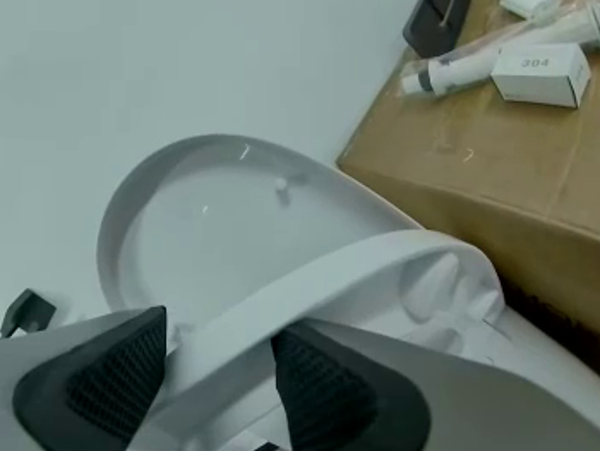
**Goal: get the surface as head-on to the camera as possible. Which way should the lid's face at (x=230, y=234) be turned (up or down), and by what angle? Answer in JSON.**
{"turn": "up", "degrees": 15}

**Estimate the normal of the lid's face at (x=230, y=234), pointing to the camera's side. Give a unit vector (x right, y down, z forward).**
[0.22, 0.23, -0.95]

